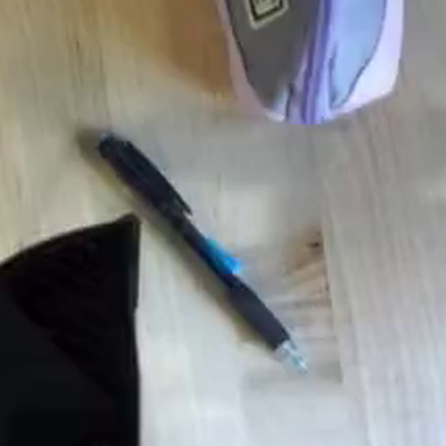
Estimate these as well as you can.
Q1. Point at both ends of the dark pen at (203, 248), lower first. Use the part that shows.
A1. (306, 370) and (104, 132)

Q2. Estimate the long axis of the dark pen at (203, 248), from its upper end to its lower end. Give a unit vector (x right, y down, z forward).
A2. (0.65, 0.76, -0.01)

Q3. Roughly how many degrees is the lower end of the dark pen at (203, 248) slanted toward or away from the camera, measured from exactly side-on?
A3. 0 degrees

